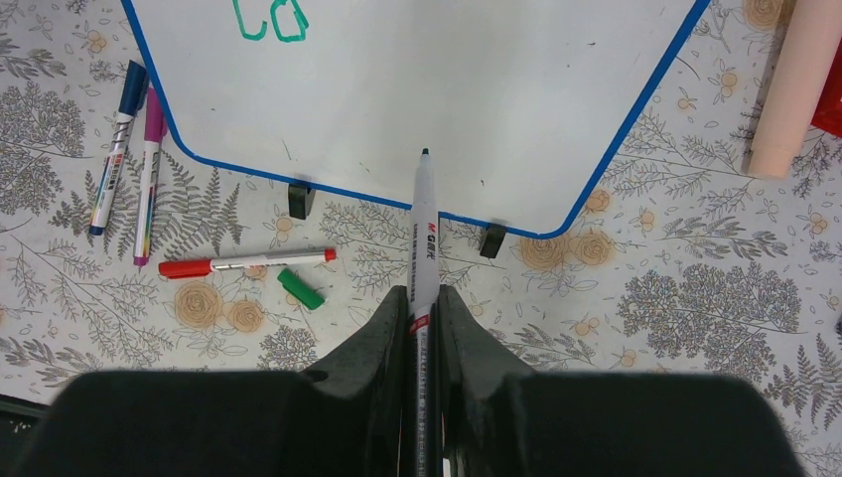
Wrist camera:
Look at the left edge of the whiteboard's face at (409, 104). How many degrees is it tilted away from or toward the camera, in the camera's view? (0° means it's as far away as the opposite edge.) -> 13 deg away from the camera
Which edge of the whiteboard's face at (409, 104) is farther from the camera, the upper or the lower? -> The lower edge
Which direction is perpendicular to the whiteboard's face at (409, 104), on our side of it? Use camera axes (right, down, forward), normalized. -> (-0.17, 0.74, -0.65)
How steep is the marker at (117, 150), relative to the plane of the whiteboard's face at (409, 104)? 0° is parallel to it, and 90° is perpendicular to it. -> 48 deg
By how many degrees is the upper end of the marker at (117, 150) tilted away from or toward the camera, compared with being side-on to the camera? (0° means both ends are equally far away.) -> 2 deg toward the camera
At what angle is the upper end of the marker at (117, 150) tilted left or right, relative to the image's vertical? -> 15 deg right
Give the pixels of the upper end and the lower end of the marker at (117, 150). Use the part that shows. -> (140, 64) and (94, 235)
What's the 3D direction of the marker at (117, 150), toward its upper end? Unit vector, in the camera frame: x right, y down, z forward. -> (0.29, -0.96, -0.03)
